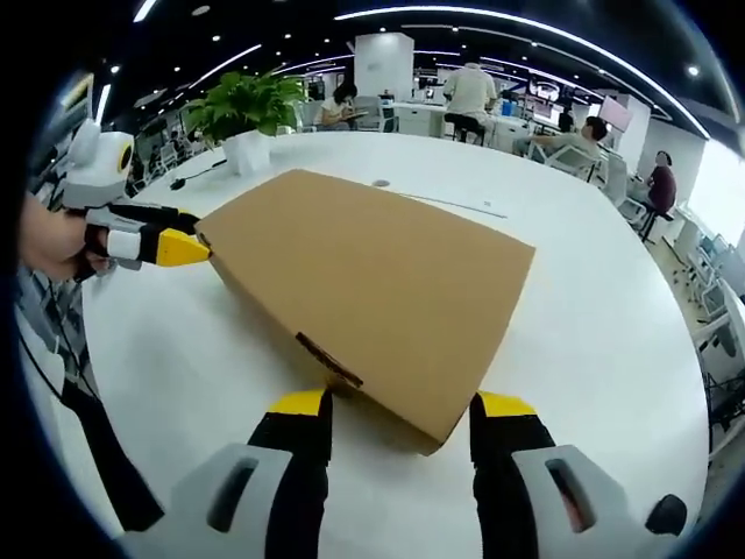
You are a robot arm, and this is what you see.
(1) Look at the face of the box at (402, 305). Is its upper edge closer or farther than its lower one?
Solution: Farther.
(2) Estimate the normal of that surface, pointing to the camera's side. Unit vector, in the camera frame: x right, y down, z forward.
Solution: [-0.09, -0.71, -0.70]
